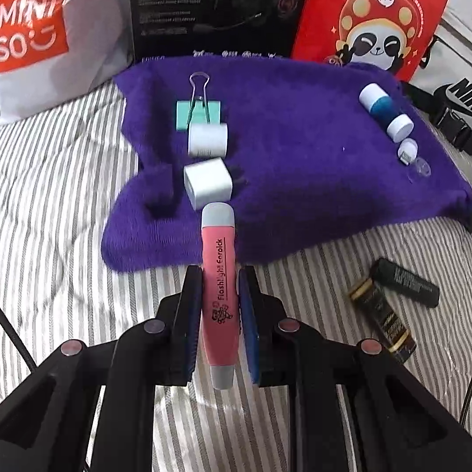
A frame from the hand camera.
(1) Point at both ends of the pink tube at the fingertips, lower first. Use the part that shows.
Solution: (222, 389) and (216, 202)
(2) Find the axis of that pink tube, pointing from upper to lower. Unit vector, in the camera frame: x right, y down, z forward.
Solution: x=0.05, y=0.96, z=-0.29
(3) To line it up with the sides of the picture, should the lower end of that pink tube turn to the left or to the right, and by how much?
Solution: Turn it left by 2°.
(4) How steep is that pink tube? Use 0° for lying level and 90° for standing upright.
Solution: 8°.
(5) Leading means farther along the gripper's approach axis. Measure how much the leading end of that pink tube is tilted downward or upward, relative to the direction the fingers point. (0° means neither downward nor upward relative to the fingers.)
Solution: Up by 51°.
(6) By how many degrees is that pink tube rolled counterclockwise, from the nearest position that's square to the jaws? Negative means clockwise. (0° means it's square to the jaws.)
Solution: 3
